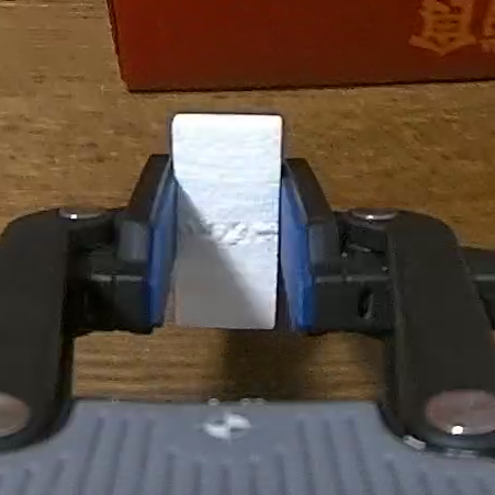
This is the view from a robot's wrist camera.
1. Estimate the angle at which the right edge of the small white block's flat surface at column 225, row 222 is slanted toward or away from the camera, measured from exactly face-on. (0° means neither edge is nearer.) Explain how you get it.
Normal (right, down, forward): x=-0.05, y=0.09, z=-0.99
Result: 4 degrees toward the camera.
